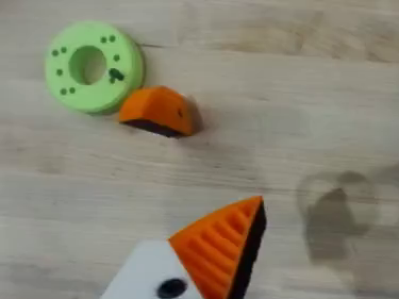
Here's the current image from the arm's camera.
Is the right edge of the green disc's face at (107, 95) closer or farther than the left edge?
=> closer
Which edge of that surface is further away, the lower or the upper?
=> upper
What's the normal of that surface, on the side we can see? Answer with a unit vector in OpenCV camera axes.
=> [-0.38, -0.10, -0.92]
